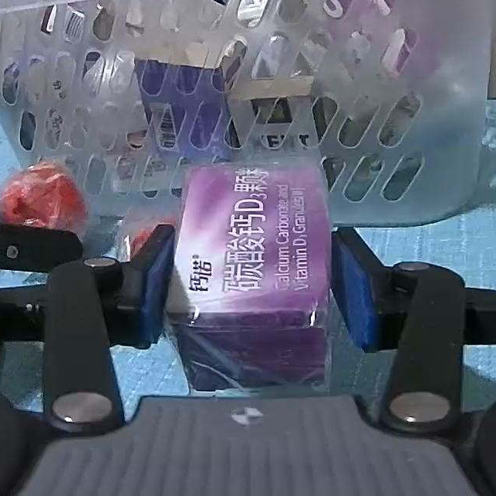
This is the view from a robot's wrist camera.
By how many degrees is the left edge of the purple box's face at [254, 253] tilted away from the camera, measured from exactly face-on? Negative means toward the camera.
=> 3
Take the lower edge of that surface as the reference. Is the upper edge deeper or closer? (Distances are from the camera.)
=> deeper
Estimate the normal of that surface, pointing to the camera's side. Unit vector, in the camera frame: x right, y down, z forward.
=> x=-0.05, y=-0.67, z=-0.74
